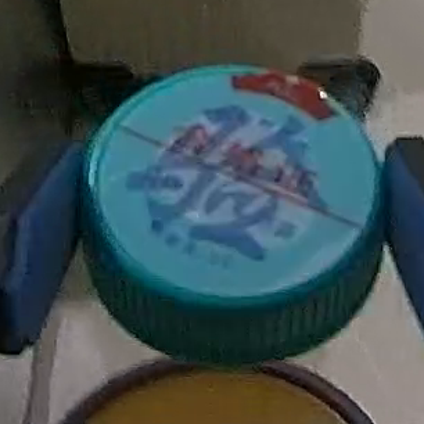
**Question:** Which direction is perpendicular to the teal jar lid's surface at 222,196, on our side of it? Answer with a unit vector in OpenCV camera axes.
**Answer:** [-0.05, -0.56, -0.83]

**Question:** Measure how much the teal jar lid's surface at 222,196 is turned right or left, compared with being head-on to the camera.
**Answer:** Left by 3°

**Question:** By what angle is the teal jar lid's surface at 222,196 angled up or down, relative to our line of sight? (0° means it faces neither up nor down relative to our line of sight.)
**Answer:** Up by 35°

